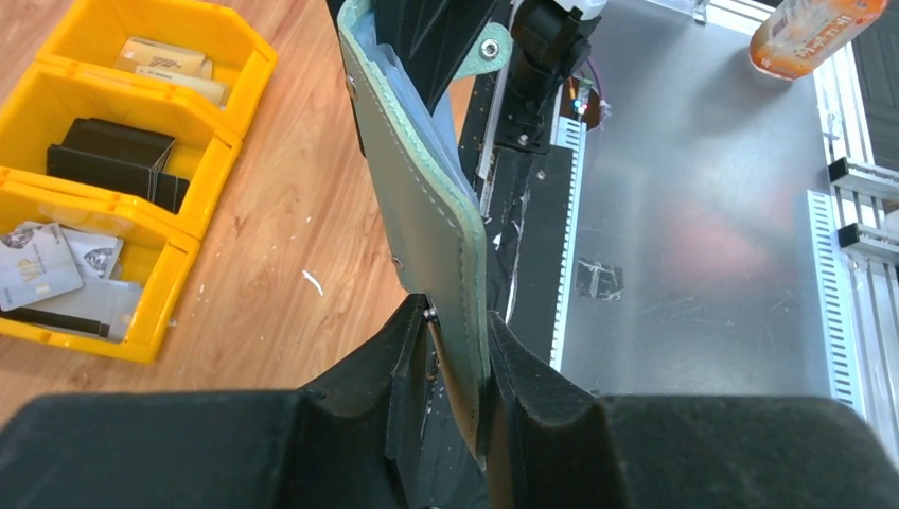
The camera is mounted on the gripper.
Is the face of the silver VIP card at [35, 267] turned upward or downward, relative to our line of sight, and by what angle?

upward by 41 deg

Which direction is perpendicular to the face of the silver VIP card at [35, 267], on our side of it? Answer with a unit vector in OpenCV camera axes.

x=0.23, y=-0.64, z=-0.73

